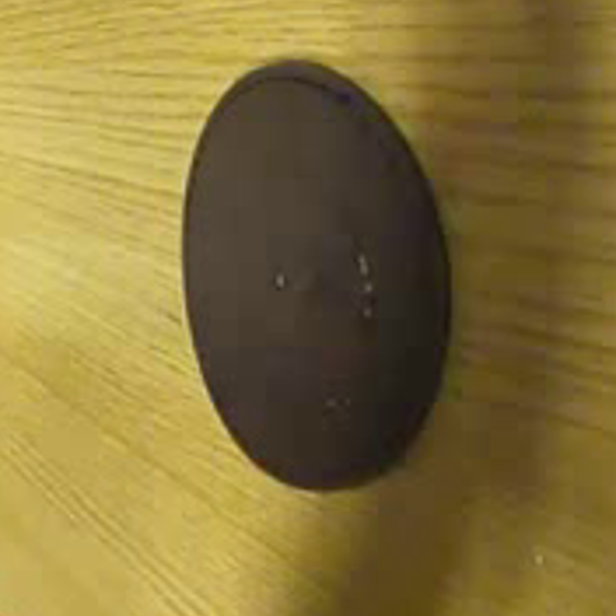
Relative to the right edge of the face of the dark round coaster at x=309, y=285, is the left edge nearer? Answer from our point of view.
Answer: no
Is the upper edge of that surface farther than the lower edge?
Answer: no
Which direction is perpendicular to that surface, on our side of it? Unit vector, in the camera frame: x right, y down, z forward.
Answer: [-0.79, 0.11, -0.61]
